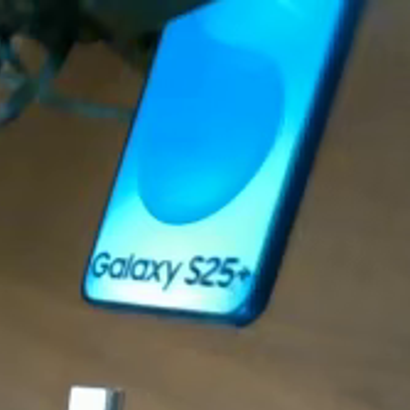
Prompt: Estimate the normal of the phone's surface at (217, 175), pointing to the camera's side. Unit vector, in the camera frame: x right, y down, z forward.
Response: [-0.61, -0.40, -0.69]

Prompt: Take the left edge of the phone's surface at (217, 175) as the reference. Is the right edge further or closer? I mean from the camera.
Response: Closer.

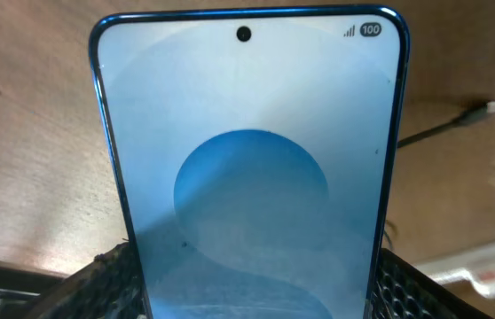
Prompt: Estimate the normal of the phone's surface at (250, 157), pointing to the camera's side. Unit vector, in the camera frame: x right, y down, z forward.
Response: [-0.10, 0.34, -0.94]

